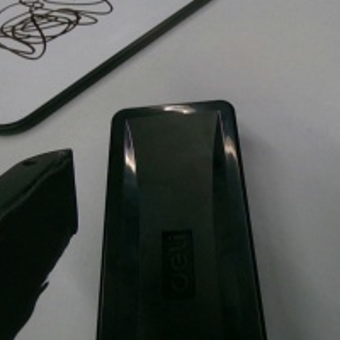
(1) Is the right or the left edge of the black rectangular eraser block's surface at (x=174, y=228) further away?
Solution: the left edge
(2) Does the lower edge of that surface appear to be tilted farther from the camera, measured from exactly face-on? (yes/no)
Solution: no
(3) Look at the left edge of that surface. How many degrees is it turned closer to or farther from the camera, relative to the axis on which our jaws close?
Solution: farther from the camera by 4 degrees
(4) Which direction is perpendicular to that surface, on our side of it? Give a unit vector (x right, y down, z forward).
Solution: x=-0.16, y=-0.38, z=-0.91
